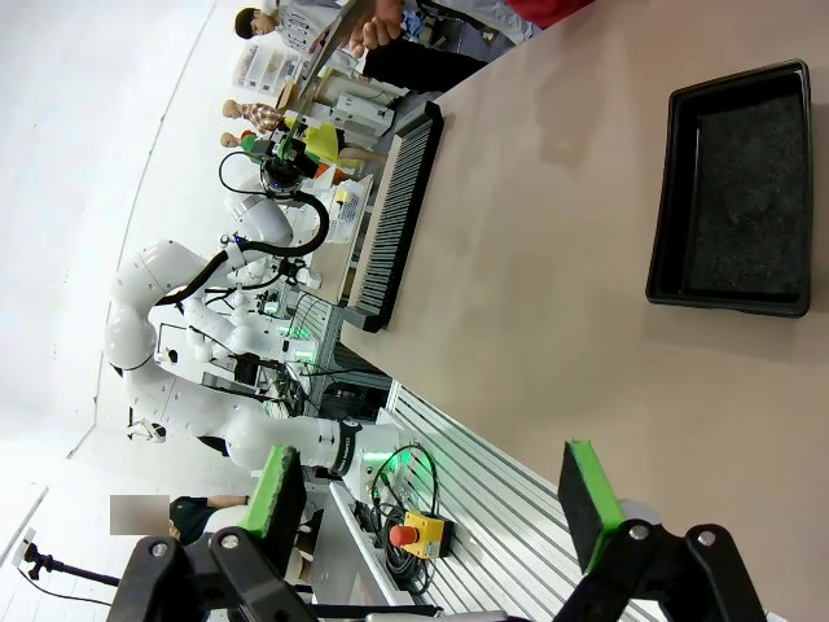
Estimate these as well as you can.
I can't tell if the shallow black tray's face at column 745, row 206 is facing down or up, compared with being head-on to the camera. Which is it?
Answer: Up.
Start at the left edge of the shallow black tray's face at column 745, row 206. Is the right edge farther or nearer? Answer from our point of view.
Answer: Nearer.
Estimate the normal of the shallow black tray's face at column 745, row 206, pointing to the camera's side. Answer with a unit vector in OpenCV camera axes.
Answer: x=-0.89, y=-0.25, z=-0.38
